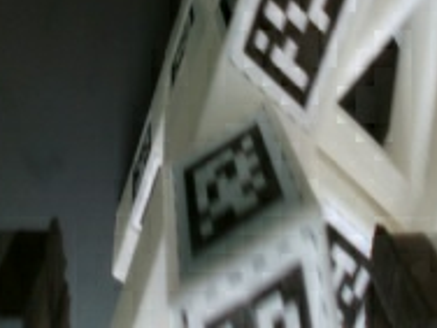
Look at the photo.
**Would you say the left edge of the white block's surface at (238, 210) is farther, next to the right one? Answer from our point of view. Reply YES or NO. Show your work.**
Normal (right, down, forward): x=-0.27, y=-0.84, z=-0.48
Result: YES

